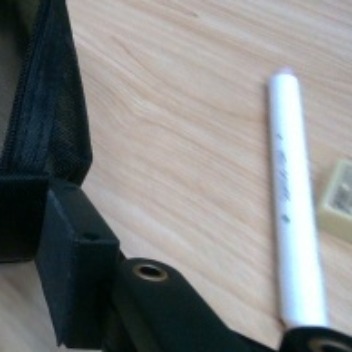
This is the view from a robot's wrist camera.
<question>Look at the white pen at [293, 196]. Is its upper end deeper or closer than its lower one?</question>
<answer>deeper</answer>
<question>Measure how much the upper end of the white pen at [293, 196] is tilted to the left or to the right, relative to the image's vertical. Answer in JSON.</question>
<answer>{"direction": "left", "degrees": 5}</answer>
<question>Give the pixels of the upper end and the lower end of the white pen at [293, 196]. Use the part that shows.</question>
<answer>[282, 68] and [305, 329]</answer>
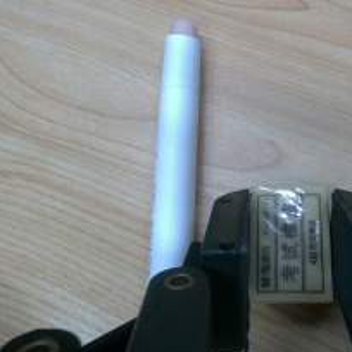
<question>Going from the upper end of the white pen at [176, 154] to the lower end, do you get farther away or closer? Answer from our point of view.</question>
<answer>closer</answer>
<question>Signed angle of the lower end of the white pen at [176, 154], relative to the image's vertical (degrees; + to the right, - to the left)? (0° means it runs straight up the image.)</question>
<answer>-2</answer>
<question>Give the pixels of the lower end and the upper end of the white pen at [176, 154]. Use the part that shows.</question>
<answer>[172, 279] and [181, 19]</answer>
